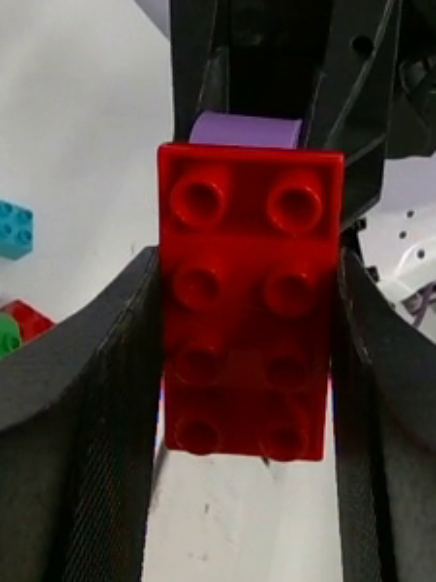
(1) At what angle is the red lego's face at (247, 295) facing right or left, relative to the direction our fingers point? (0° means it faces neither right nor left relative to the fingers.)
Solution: Left by 1 degree
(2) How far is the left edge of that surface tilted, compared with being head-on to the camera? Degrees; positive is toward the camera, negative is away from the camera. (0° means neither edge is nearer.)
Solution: -4
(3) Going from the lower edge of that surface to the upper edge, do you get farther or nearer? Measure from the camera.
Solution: Nearer
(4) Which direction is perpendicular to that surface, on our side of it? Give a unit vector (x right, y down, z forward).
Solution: (-0.10, 0.42, -0.90)
